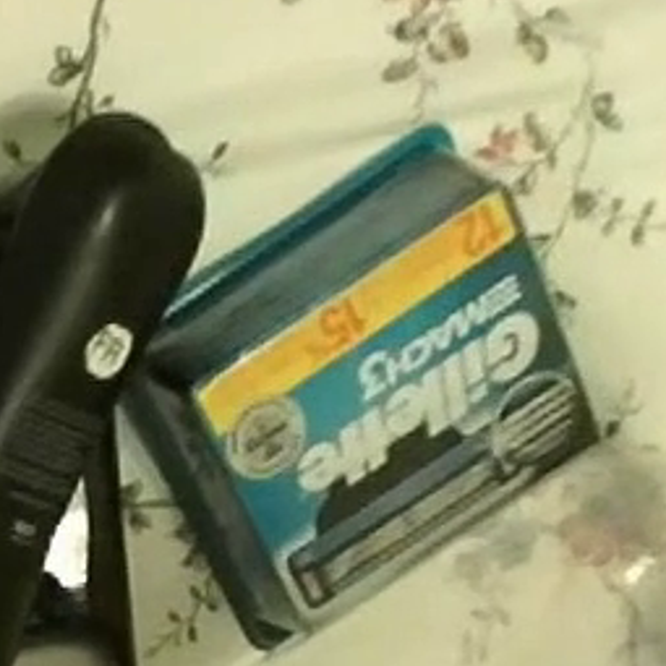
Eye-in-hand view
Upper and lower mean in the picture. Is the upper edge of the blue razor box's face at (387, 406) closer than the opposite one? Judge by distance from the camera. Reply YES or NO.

YES

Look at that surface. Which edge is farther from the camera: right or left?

right

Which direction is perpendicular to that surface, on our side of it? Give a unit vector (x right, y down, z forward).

x=0.45, y=0.25, z=-0.86

